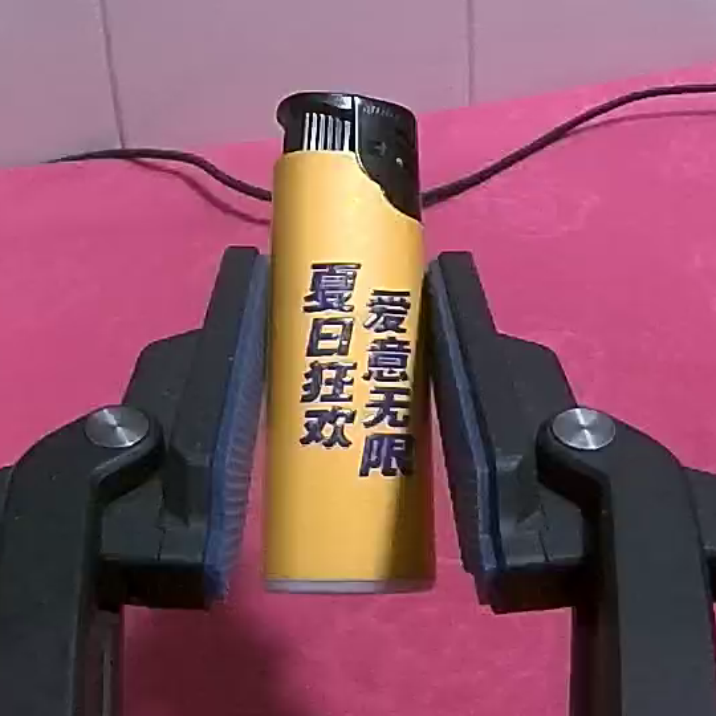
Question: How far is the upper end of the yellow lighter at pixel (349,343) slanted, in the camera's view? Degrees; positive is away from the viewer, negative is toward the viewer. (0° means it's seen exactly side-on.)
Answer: 18

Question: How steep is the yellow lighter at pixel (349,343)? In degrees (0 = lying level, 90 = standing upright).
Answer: 35°

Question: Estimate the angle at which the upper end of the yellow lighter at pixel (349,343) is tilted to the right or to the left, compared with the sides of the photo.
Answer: to the left by 1°

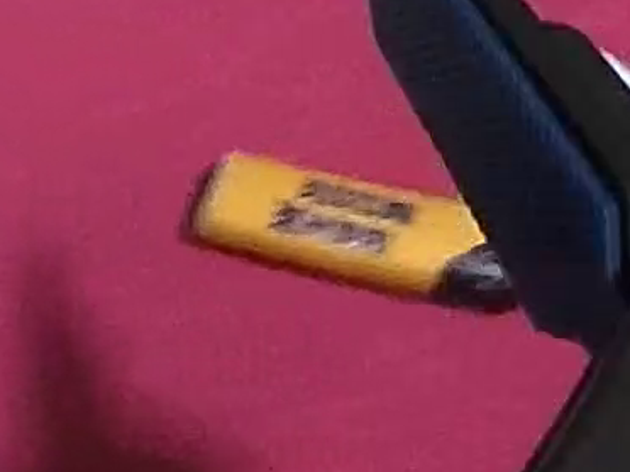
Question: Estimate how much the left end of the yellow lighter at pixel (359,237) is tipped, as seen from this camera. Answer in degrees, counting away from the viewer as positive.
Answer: -3

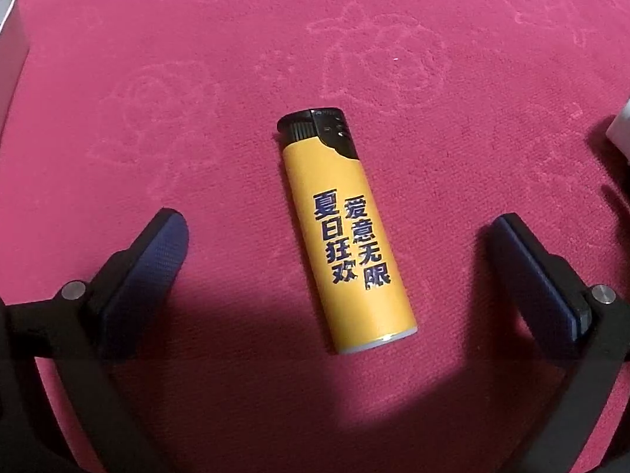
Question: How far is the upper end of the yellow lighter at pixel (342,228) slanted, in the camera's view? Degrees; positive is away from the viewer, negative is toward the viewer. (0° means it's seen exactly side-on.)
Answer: 18

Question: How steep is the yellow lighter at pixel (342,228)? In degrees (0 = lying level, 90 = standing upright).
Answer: 1°

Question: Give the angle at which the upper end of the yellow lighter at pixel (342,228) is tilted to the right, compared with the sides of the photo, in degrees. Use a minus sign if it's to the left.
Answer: -17

